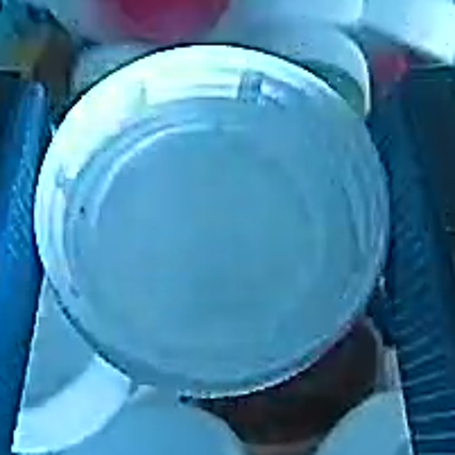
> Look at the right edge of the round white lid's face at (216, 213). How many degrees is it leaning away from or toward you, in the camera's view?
1 degree toward
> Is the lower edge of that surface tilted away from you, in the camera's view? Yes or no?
no
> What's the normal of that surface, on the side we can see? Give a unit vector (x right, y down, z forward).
x=-0.01, y=-0.22, z=-0.98
